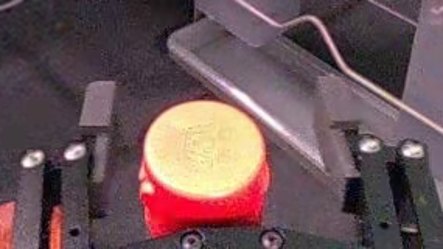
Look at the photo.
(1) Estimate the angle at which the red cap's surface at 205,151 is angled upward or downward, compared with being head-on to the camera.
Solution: 40° up
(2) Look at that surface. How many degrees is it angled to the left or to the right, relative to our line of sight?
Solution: 1° left
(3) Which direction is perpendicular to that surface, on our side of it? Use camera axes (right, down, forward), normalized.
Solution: (0.01, -0.67, -0.75)
